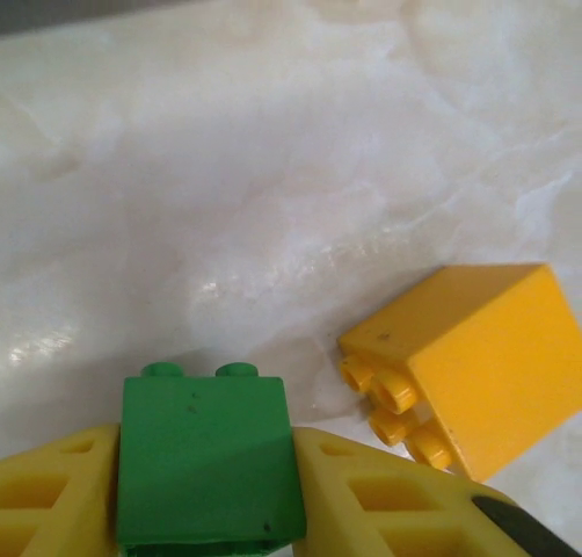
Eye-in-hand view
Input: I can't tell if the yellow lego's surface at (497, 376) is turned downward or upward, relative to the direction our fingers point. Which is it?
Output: upward
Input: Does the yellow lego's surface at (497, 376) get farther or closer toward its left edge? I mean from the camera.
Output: closer
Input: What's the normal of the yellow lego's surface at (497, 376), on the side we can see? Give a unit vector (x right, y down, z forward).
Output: (0.34, 0.01, -0.94)
